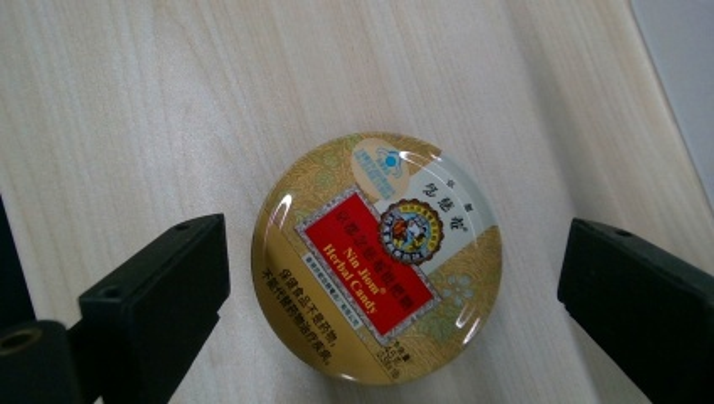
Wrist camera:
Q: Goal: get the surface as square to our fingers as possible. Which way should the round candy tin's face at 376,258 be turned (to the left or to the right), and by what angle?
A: Turn it 2 deg left.
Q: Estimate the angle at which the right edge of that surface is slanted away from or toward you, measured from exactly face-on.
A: 5 deg away.
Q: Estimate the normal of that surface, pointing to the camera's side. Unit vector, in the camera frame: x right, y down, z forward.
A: (0.04, -0.06, -1.00)
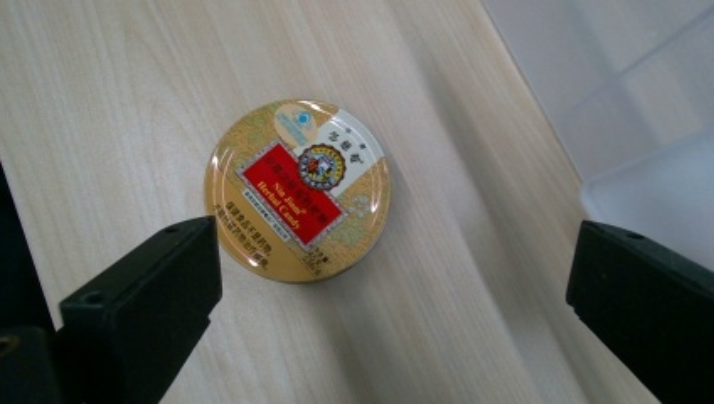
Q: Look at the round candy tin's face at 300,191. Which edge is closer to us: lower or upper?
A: Lower.
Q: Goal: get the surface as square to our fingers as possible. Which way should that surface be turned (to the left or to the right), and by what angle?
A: Turn it 3 deg left.
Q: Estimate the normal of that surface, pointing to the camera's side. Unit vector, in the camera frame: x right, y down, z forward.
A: (0.05, -0.17, -0.98)
